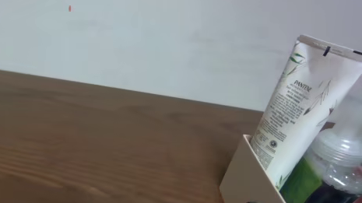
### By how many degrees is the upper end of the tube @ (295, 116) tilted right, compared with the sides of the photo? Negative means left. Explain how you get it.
Ends: upper (336, 40); lower (260, 181)
Result: 28

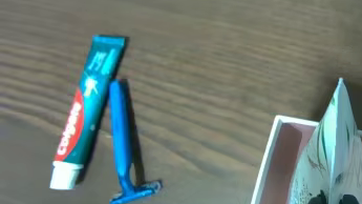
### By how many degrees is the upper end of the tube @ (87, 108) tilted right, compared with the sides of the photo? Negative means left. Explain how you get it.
Ends: upper (109, 33); lower (62, 189)
Result: 17

